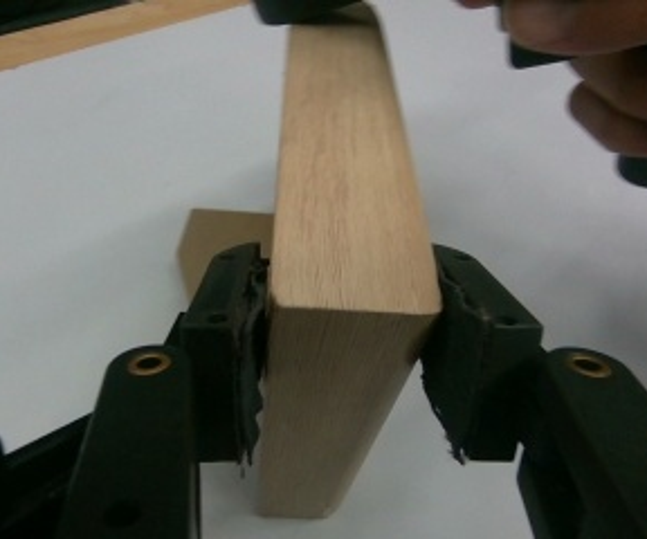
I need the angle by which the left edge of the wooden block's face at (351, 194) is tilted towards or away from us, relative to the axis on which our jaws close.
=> 4 degrees towards
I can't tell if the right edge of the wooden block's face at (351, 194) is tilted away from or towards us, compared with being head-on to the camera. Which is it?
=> away
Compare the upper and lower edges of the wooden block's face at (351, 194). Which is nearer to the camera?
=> lower
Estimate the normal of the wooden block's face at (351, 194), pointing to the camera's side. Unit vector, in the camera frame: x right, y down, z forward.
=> [0.11, -0.64, -0.76]
